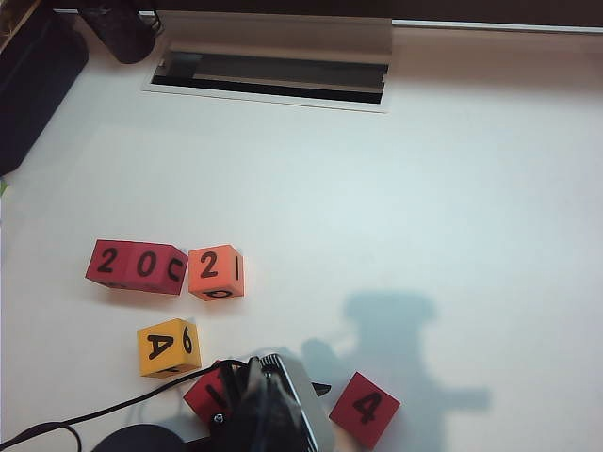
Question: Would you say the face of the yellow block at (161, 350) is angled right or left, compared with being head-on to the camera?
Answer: left

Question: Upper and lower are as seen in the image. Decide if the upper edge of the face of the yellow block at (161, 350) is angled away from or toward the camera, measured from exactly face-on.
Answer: away from the camera

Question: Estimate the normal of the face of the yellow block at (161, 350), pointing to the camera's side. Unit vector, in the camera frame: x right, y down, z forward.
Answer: [-0.18, -0.38, -0.91]

